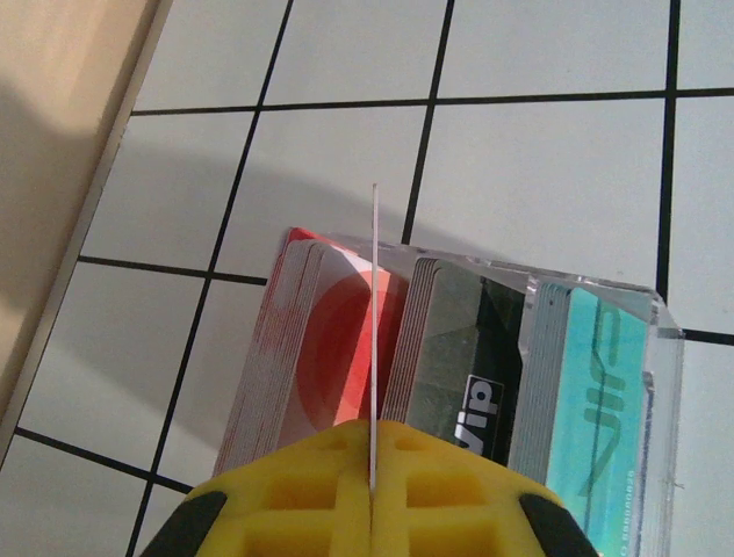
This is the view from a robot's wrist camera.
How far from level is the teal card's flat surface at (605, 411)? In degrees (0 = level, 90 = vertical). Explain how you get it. Normal (right, down, forward): [-0.19, -0.19, -0.96]
Up: [-0.31, -0.29, -0.90]
Result: 10 deg.
